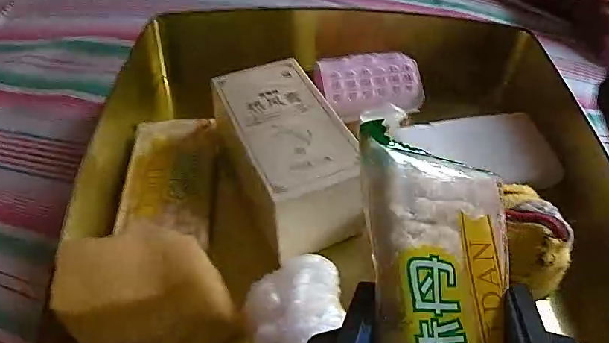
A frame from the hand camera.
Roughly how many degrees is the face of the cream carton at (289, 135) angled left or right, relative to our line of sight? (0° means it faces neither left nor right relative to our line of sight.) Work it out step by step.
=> Normal (right, down, forward): (0.01, -0.68, -0.73)
Result: 0°
